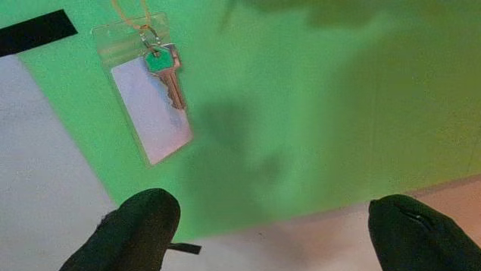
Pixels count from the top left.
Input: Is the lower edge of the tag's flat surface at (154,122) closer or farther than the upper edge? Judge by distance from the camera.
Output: farther
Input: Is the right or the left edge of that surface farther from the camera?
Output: the right edge
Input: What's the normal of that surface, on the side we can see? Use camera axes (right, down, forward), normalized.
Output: x=0.72, y=0.20, z=-0.67
